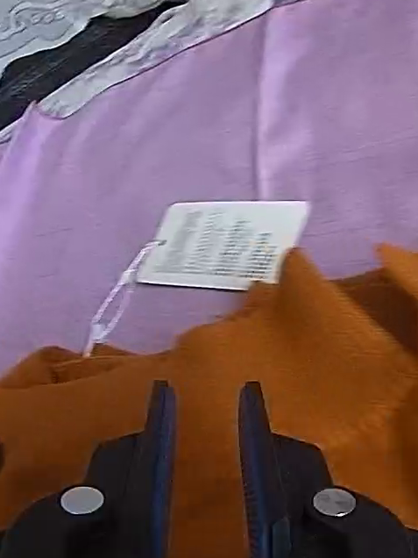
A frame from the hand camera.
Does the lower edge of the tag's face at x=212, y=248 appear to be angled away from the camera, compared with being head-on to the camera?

no

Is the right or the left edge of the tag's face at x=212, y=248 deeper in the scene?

left

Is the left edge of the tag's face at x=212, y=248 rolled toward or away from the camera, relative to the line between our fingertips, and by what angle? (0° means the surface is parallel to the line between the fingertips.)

36° away

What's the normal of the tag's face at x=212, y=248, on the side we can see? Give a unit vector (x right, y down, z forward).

x=-0.58, y=-0.48, z=-0.66

